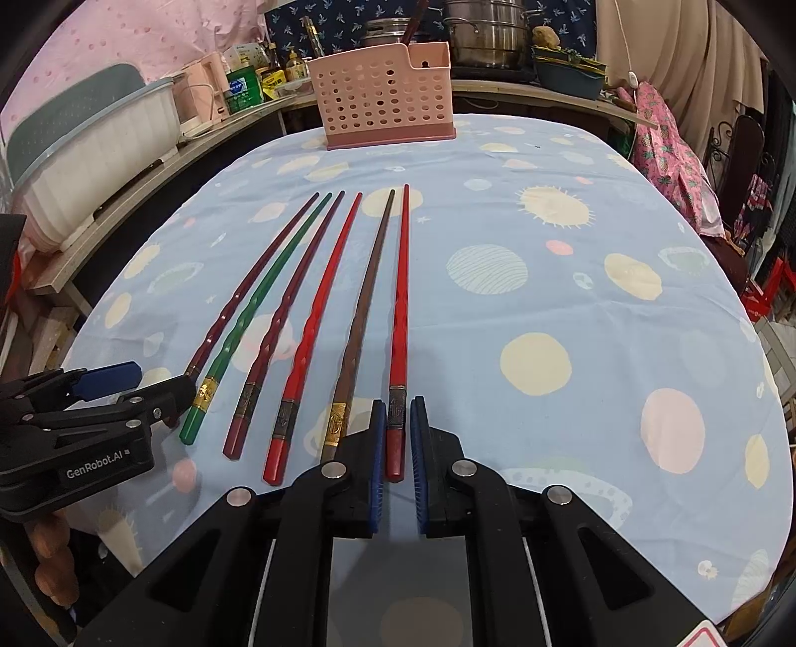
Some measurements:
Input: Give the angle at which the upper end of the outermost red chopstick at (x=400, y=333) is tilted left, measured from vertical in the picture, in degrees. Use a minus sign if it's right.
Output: -2
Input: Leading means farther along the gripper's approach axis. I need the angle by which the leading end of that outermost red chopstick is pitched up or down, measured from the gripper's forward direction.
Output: 38° up
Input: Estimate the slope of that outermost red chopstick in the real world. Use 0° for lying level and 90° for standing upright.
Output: 0°
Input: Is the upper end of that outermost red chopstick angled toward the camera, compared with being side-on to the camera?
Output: nope
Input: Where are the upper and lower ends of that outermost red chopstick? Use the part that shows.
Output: (x=406, y=184) and (x=394, y=482)
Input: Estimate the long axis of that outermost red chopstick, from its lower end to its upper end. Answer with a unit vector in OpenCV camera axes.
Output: (0.04, -0.77, 0.64)
